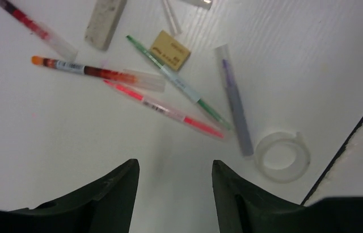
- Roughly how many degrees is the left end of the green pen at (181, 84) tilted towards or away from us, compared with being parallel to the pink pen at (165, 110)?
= 3° towards.
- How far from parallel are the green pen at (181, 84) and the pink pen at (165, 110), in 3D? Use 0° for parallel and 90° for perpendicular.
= 16°.
